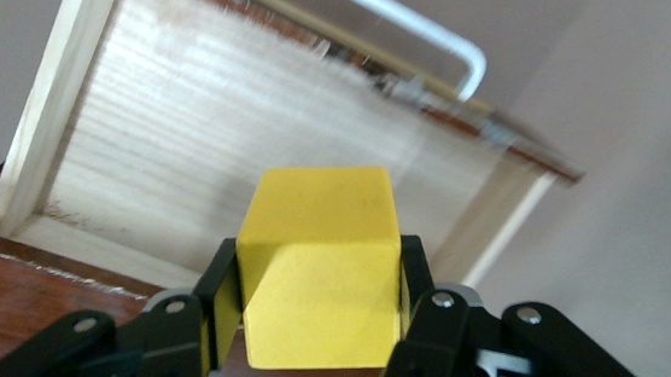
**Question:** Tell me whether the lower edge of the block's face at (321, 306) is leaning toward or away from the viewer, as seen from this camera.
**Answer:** Away.

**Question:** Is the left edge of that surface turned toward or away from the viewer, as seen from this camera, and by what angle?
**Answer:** 5 degrees away.

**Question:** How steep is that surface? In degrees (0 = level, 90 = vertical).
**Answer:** 11 degrees.

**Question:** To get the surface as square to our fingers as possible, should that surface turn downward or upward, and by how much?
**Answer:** Turn it 6 degrees up.

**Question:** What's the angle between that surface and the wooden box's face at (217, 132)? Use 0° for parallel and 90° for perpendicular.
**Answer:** 8 degrees.

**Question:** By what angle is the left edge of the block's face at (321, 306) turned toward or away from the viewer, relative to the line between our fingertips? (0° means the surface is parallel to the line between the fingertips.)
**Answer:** 1 degree away.

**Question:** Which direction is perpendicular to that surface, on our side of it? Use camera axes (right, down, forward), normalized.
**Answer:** x=-0.04, y=0.42, z=-0.91

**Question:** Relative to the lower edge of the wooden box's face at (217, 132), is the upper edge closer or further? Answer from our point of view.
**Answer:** Closer.

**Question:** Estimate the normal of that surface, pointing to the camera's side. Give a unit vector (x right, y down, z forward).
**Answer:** x=0.07, y=0.49, z=-0.87

